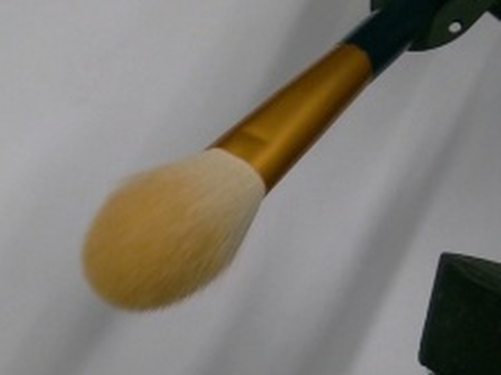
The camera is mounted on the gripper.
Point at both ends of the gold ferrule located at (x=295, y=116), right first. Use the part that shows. (x=363, y=52) and (x=236, y=173)
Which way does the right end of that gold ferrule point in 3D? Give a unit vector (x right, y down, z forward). [0.63, -0.61, 0.48]
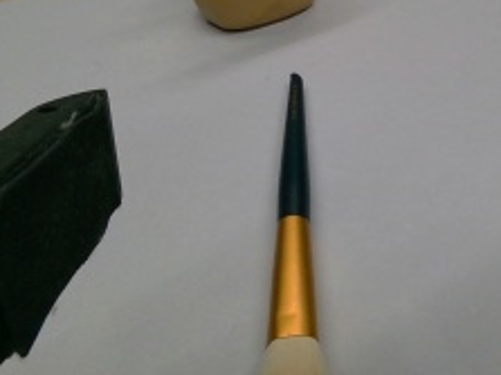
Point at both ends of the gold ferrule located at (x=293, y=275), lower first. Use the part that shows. (x=293, y=339) and (x=293, y=216)
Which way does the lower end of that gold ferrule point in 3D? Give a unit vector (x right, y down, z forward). [-0.06, 0.76, -0.65]
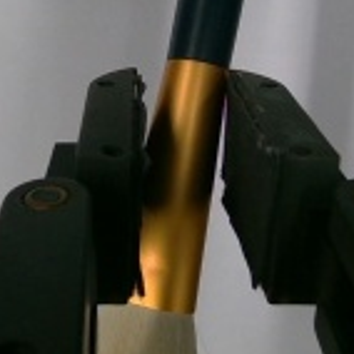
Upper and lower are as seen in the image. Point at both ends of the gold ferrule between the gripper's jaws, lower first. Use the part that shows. (x=164, y=309) and (x=195, y=61)
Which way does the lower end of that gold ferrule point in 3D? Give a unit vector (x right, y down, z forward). [-0.12, 0.99, 0.07]
